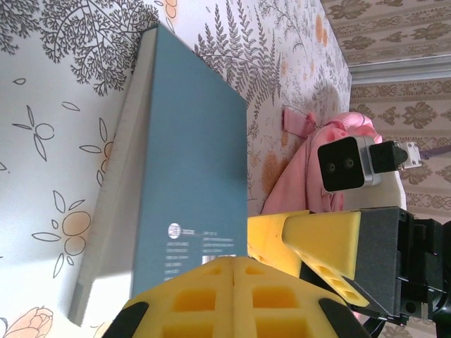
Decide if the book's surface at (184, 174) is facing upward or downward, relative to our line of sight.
Up.
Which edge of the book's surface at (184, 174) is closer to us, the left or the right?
Left.
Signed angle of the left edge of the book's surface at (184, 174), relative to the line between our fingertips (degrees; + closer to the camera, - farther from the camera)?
58
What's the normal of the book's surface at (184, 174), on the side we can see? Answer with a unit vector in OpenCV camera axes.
[0.83, -0.11, -0.54]
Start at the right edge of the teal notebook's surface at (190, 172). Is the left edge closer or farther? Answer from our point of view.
Closer.
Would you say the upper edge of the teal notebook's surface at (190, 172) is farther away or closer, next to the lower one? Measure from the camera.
Farther away.
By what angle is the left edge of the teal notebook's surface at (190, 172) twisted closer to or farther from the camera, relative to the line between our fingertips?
Closer by 58 degrees.
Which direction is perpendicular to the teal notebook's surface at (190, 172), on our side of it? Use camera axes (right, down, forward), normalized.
[0.83, -0.11, -0.54]
